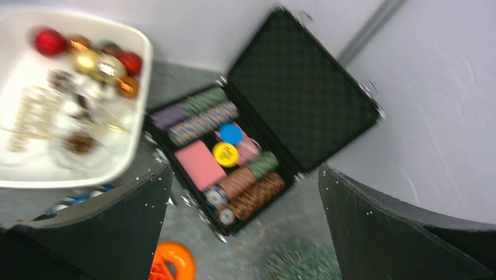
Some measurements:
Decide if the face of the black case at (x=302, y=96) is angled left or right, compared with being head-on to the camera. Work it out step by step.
Normal (right, down, forward): x=-0.56, y=0.23, z=-0.79
Result: Left.
